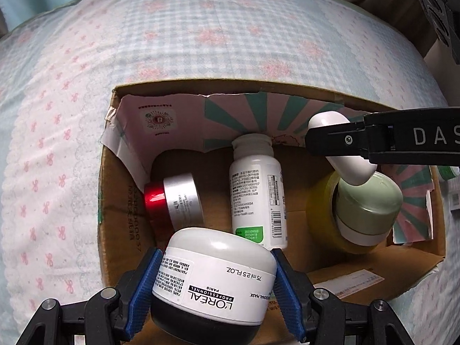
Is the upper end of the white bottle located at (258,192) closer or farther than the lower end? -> farther
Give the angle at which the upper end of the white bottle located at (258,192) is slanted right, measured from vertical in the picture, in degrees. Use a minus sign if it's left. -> -5
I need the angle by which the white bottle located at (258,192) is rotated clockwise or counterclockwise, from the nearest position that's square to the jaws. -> counterclockwise by 3°
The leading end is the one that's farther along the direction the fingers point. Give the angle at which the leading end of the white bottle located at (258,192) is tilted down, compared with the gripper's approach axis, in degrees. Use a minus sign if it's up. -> -62
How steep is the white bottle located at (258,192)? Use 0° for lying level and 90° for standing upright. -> 2°
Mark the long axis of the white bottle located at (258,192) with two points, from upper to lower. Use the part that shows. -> (252,133) and (262,251)
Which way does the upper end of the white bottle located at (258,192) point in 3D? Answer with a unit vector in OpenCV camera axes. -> (-0.05, -0.94, 0.33)
